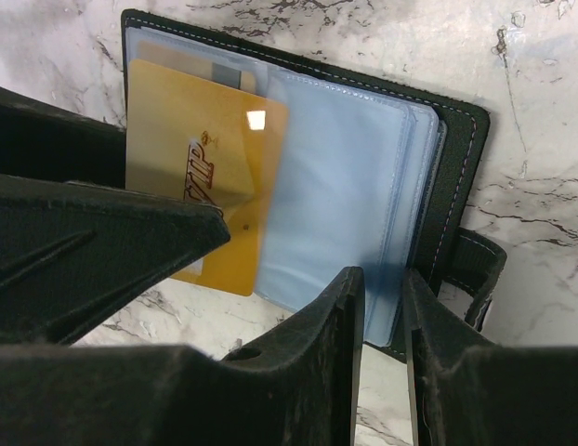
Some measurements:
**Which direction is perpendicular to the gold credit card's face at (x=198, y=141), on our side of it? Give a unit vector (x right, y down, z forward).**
x=-0.25, y=0.31, z=-0.92

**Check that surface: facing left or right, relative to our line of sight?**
left

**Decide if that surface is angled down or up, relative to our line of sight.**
down

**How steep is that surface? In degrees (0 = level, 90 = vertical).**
23°

